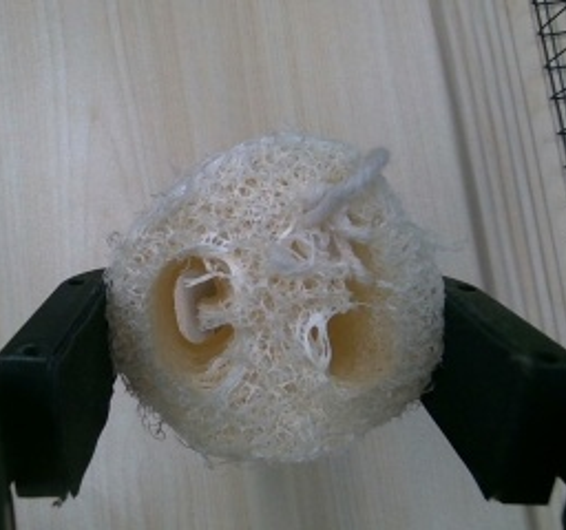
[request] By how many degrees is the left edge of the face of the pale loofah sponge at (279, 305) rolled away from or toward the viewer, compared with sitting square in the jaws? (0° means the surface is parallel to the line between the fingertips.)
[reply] 1 degree away.
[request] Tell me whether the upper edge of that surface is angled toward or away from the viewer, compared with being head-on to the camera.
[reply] Toward.
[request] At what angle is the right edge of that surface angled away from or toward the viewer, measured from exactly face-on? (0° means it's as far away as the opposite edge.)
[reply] 7 degrees away.
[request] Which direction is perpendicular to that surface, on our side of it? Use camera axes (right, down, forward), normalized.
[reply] x=0.12, y=0.13, z=-0.98
